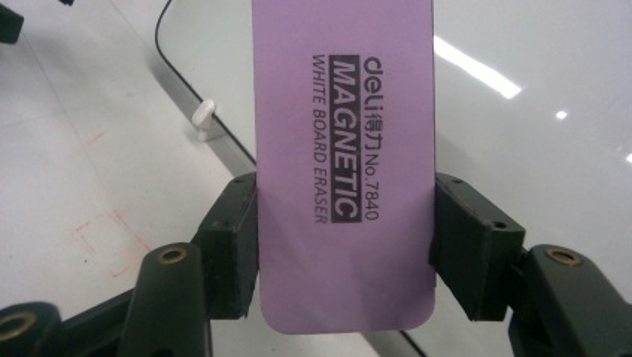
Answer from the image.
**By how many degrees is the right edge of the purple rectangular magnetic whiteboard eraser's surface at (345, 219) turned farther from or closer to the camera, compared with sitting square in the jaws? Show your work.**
Normal (right, down, forward): x=0.03, y=0.11, z=-0.99
Line between the fingertips: x=1.00, y=0.01, z=0.01
Result: farther by 1°

